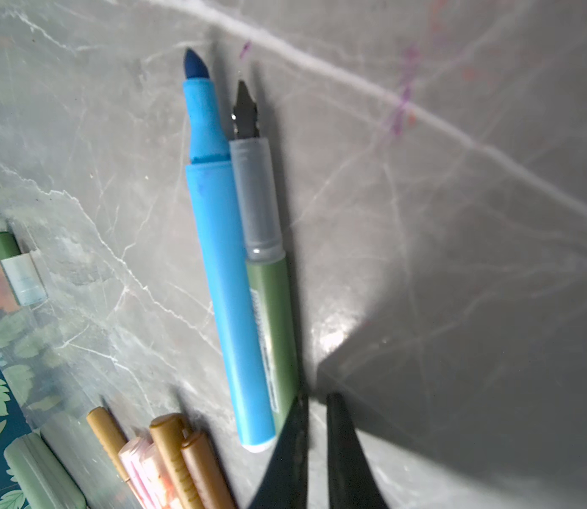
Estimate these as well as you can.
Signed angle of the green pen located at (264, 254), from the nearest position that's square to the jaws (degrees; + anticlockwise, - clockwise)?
6
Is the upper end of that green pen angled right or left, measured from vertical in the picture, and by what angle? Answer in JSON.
{"direction": "left", "degrees": 8}
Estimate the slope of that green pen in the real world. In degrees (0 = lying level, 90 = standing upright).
1 degree
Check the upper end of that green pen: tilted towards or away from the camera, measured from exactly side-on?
towards
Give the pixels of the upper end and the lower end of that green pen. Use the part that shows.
(240, 80) and (290, 428)
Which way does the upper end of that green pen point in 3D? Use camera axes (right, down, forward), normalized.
x=-0.12, y=-0.95, z=-0.29
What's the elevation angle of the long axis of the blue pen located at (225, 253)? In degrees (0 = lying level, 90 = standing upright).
2 degrees
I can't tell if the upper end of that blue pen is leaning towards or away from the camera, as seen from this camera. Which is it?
towards
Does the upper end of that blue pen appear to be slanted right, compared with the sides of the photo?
no
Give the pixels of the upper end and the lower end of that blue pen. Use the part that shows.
(192, 48) and (259, 451)
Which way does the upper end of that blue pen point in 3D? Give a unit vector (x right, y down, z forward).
x=-0.11, y=-0.96, z=-0.27
